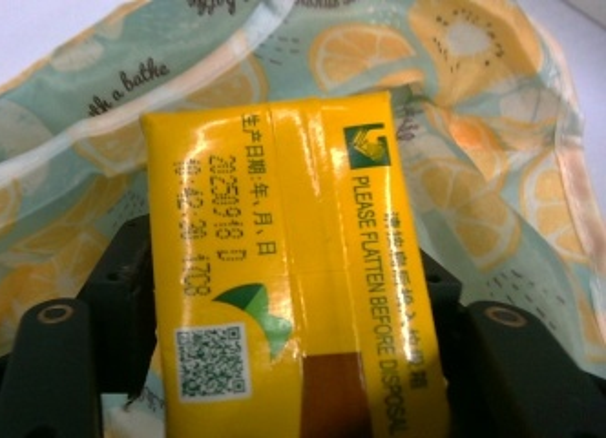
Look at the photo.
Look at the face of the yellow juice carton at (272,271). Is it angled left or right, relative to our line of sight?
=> right
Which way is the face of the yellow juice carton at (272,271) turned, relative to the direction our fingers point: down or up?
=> up
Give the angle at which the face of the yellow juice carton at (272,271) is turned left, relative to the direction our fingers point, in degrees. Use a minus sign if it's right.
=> -1
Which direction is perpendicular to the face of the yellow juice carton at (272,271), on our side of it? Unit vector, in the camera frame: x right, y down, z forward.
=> (0.22, -0.11, -0.97)
